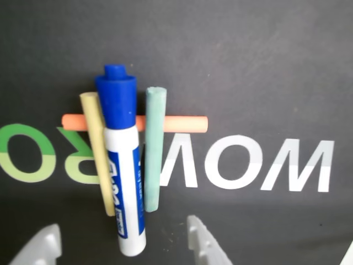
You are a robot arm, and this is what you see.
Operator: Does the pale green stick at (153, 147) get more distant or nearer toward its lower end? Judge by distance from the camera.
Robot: more distant
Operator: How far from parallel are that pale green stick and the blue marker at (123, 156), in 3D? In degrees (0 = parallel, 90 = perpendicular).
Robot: 4°
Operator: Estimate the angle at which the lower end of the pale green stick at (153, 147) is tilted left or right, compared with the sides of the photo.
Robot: 3° left
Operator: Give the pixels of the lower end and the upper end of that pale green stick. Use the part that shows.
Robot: (150, 211) and (156, 87)
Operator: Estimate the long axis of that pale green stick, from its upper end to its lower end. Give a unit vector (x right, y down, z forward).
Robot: (-0.09, 0.89, 0.45)
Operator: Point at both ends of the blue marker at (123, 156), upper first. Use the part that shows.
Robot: (113, 64) and (134, 255)
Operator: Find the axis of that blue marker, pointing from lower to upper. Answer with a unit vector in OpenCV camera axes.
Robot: (0.02, -0.91, -0.42)
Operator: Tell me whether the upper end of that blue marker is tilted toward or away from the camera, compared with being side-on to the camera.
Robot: toward
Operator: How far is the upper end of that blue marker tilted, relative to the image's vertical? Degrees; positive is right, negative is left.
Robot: -6
